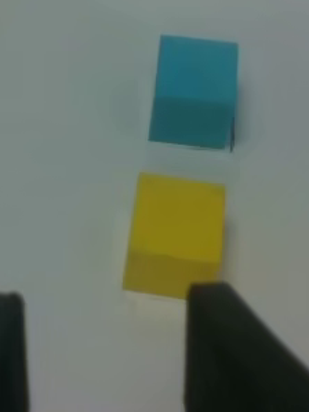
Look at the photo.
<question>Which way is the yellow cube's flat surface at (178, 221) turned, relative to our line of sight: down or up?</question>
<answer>up</answer>
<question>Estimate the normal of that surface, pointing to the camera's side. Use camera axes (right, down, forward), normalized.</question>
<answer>x=0.09, y=-0.51, z=-0.86</answer>
